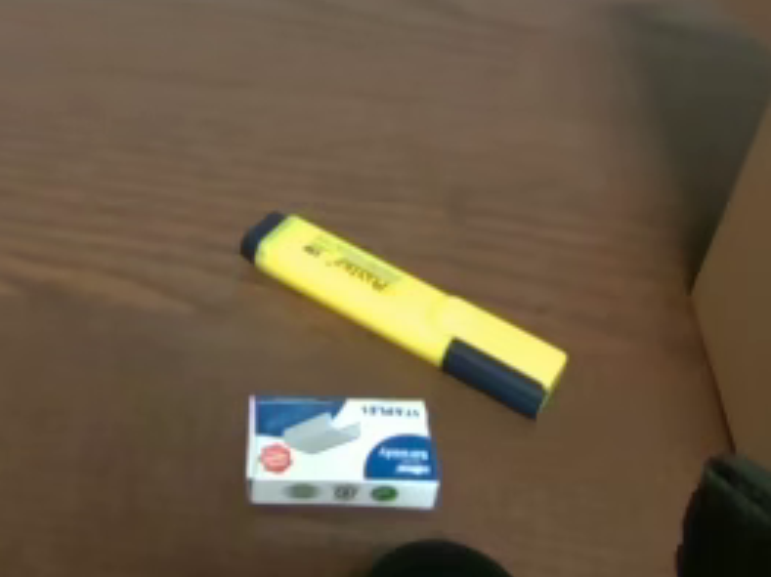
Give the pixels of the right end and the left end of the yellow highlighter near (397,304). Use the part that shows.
(554,388) and (251,226)
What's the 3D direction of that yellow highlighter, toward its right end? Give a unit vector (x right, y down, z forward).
(0.85, 0.44, -0.29)
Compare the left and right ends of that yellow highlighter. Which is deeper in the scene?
Left.
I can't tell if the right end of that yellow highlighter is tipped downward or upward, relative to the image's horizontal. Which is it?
Down.
